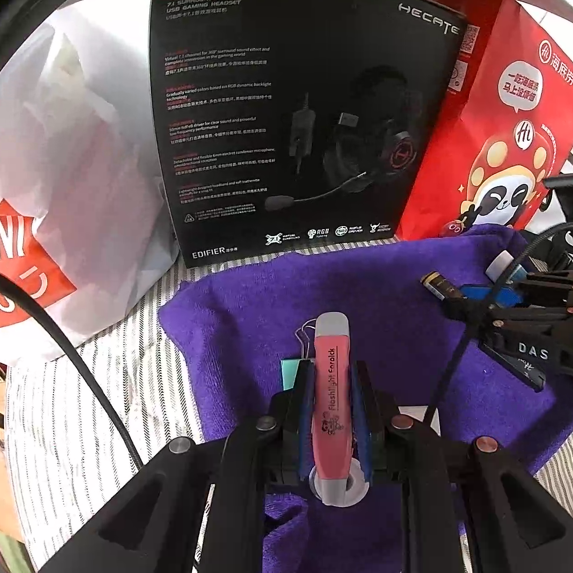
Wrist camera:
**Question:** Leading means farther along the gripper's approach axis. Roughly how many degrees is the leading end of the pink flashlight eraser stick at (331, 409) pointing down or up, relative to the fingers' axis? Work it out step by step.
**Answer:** Ends: upper (331, 312); lower (331, 505)
Axis, lower to upper (right, down, forward): x=0.07, y=-0.87, z=0.49
Fingers: x=0.14, y=-0.23, z=0.96
Result: 47° up

